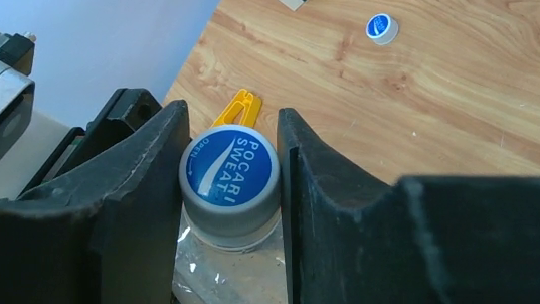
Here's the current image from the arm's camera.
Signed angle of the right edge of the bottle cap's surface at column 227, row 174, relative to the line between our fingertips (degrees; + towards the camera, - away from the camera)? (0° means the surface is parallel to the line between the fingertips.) 3
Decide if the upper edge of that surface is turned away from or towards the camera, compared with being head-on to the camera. Away from the camera
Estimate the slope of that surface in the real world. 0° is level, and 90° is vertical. 42 deg
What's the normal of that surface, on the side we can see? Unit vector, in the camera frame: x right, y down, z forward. x=-0.03, y=-0.48, z=-0.88
